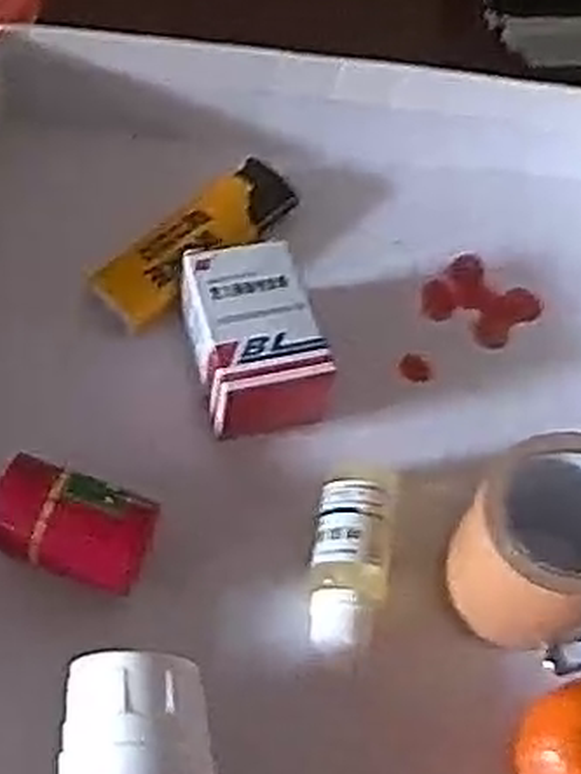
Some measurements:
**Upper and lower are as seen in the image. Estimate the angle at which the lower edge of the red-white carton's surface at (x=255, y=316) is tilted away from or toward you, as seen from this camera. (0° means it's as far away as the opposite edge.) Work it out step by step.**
Normal (right, down, forward): [0.13, -0.46, -0.88]
Result: Toward me by 31°.

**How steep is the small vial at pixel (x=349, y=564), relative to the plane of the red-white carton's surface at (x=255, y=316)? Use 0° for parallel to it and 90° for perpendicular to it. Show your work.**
Ends: upper (x=359, y=474); lower (x=338, y=653)
Axis, lower to upper (right, down, forward): [0.12, -0.93, 0.35]
Other normal: [0.13, -0.46, -0.88]
Result: 8°.

